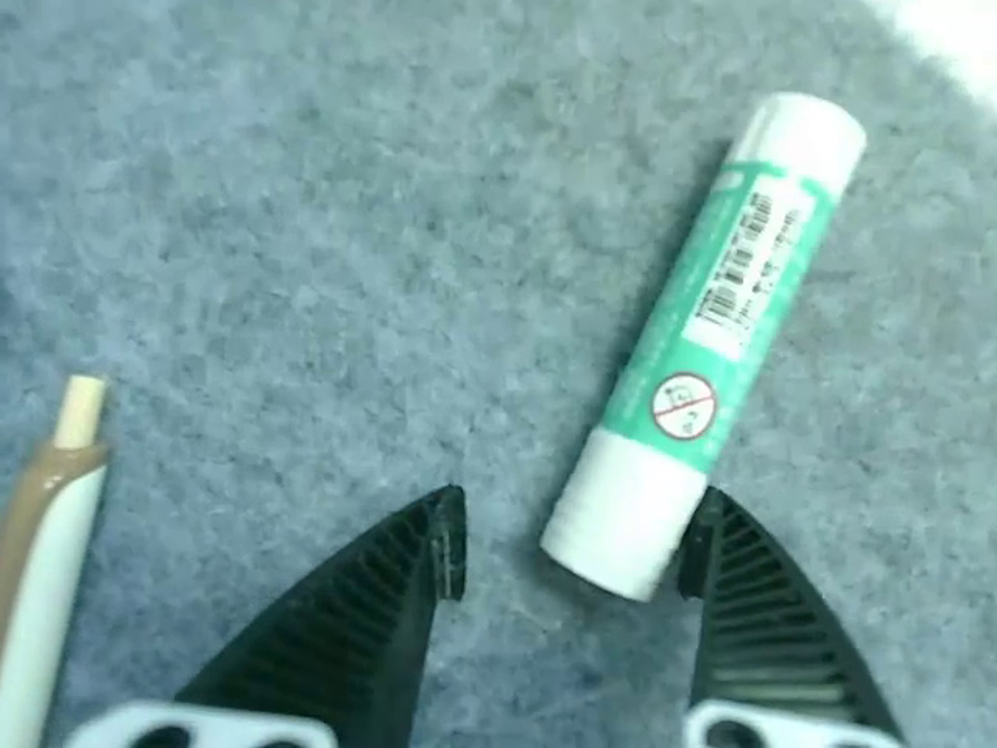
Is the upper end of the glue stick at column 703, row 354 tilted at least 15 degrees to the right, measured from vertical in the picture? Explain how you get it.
Ends: upper column 822, row 99; lower column 596, row 584
Result: Yes

